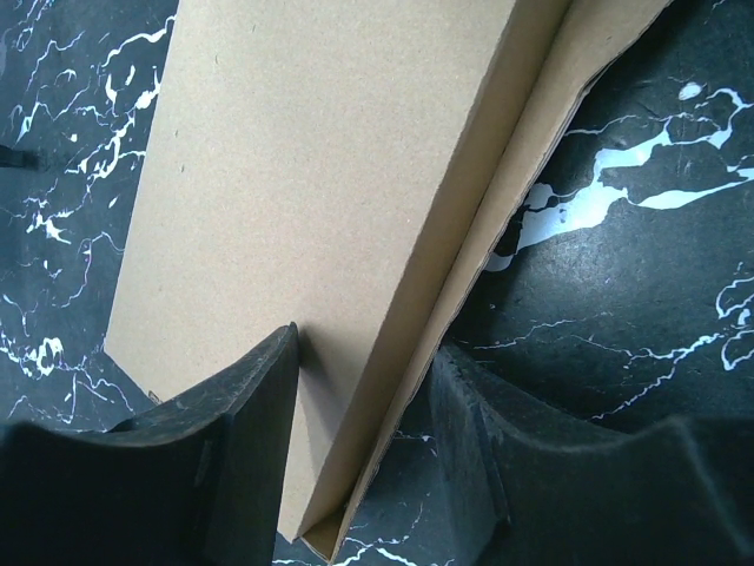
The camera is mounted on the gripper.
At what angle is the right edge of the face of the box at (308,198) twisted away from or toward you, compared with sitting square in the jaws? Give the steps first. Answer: Normal (right, down, forward): x=-0.53, y=0.06, z=-0.85
Line between the fingertips: x=1.00, y=0.00, z=0.01
Result: 32° toward me
